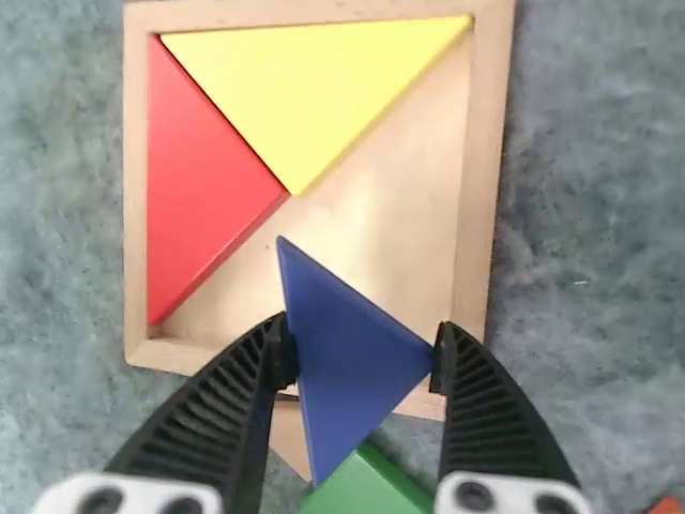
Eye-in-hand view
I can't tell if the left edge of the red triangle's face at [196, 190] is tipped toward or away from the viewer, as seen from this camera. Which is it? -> away
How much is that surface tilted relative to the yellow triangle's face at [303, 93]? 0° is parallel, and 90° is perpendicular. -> 2 degrees
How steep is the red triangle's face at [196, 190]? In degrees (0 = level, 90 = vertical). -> 0 degrees
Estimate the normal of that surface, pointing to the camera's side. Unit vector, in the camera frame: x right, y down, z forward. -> [-0.34, 0.13, -0.93]
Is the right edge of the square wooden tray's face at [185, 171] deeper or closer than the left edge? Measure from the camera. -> closer
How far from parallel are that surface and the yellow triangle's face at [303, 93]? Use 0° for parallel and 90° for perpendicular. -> 5 degrees
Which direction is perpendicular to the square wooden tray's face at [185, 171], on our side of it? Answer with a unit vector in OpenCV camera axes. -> [-0.28, 0.18, -0.94]
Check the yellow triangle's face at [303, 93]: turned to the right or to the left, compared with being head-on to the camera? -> left
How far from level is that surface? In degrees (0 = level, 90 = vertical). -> 2 degrees
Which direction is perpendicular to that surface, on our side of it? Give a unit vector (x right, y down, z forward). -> [-0.33, 0.10, -0.94]
